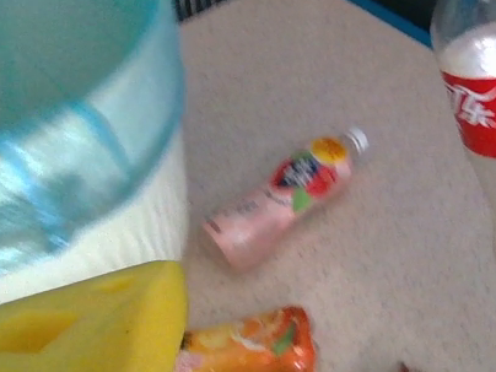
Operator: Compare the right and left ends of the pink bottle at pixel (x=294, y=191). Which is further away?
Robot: the right end
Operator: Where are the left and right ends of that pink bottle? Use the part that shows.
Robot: (x=222, y=255) and (x=361, y=131)
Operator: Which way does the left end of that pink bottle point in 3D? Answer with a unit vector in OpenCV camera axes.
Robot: x=-0.74, y=0.61, z=-0.30
